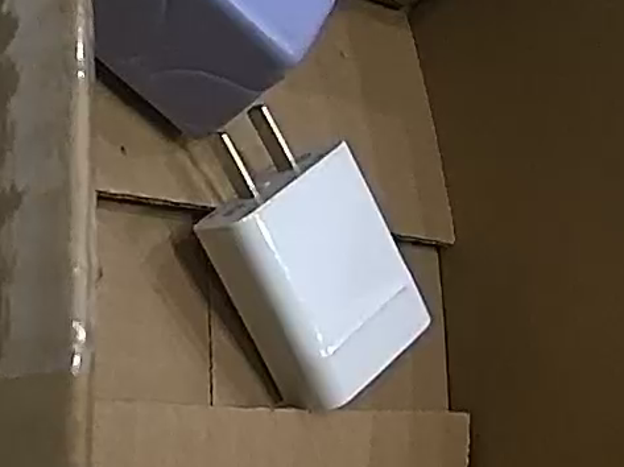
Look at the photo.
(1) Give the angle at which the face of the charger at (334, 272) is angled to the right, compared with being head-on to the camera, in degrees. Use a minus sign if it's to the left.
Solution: 40
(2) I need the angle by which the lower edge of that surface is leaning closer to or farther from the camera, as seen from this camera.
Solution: 10° closer to the camera
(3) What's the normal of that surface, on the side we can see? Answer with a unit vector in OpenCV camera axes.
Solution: [0.62, -0.17, -0.77]
